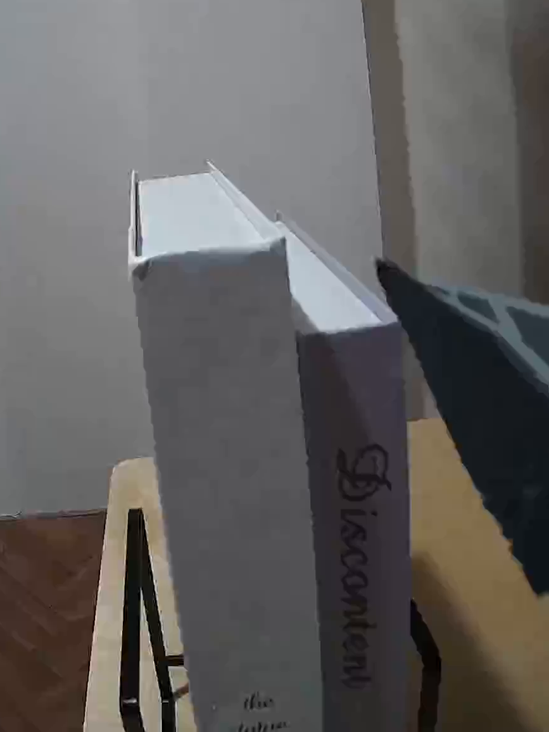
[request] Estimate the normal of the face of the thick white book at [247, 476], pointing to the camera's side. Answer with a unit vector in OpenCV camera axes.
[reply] [0.24, 0.41, -0.88]
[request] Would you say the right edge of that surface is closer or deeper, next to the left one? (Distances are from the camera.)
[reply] deeper
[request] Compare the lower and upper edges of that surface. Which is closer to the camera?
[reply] upper
